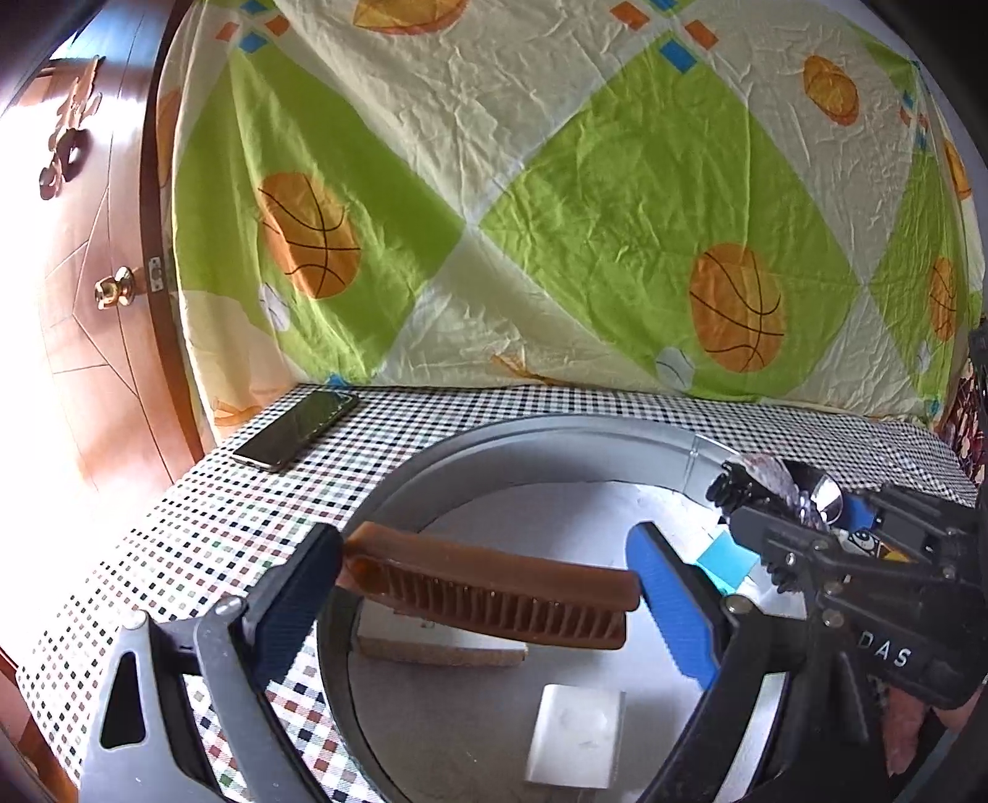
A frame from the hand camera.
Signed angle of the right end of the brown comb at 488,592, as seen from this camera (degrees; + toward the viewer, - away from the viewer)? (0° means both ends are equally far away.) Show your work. Ends: right 637,617; left 342,550
Axis, left to right (right, down, forward): x=0.97, y=0.15, z=-0.18
Result: 7
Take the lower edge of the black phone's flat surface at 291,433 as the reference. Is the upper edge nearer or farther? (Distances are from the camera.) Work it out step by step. Normal (right, down, forward): x=-0.01, y=-0.90, z=-0.44
Result: Farther
